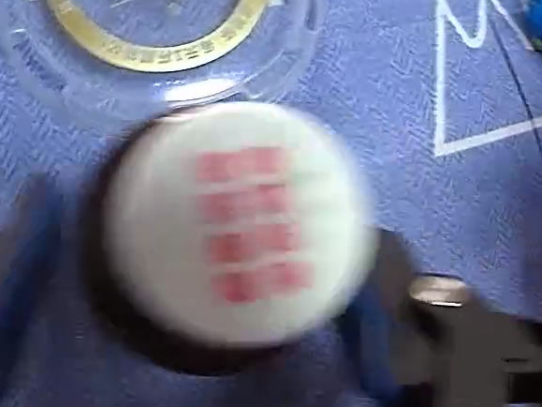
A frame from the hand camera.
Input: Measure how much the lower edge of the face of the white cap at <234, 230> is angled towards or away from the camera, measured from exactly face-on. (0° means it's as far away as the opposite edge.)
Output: 2° towards
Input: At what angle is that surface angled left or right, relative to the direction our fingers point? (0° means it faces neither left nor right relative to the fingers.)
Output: 7° right
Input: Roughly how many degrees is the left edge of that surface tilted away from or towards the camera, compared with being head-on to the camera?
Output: 12° towards
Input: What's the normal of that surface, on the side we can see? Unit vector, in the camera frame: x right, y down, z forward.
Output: (0.26, -0.08, -0.96)
